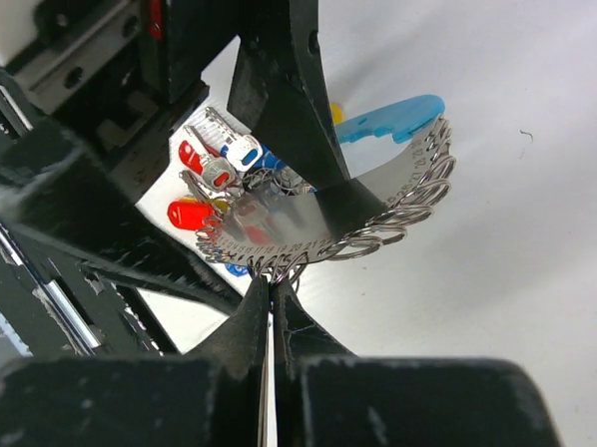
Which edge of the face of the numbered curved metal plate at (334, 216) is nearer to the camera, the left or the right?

The right edge.

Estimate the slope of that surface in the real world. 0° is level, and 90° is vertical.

72°.

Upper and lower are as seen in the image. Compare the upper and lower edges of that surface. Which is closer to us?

The lower edge.

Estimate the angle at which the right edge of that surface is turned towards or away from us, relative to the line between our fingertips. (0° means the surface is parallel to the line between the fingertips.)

32° towards us.

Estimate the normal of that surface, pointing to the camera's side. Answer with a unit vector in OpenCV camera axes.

(-0.50, -0.76, -0.42)

